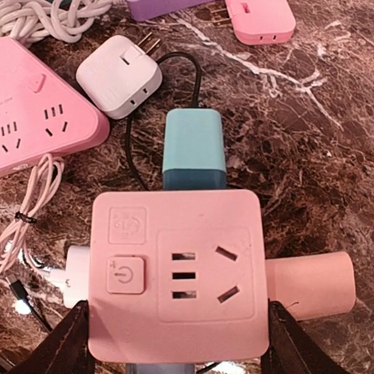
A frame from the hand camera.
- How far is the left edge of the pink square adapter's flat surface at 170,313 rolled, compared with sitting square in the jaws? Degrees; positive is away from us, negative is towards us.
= -1
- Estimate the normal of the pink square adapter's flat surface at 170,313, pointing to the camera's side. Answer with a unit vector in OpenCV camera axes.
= [0.03, -0.36, -0.93]
